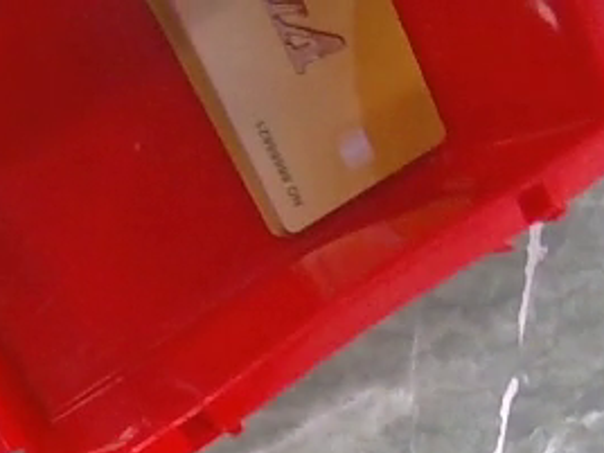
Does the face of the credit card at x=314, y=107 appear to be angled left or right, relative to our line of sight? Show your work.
Normal (right, down, forward): [0.30, -0.03, -0.95]
Result: right
